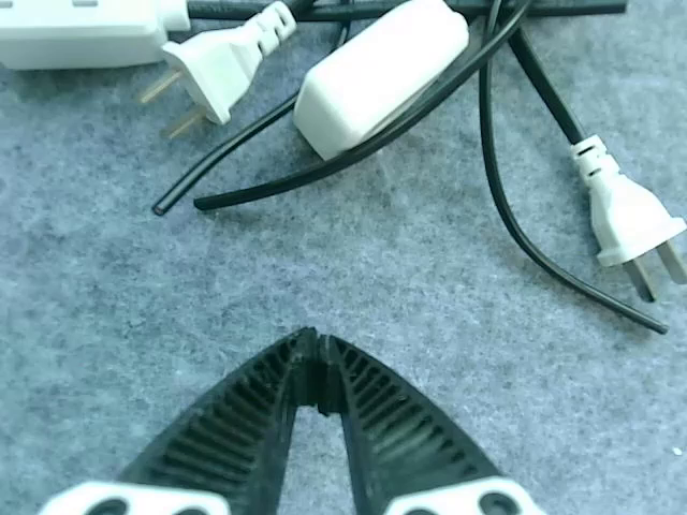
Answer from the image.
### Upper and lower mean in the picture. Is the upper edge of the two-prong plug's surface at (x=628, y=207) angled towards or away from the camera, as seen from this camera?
away

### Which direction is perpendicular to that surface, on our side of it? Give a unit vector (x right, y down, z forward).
x=0.01, y=-0.30, z=-0.95

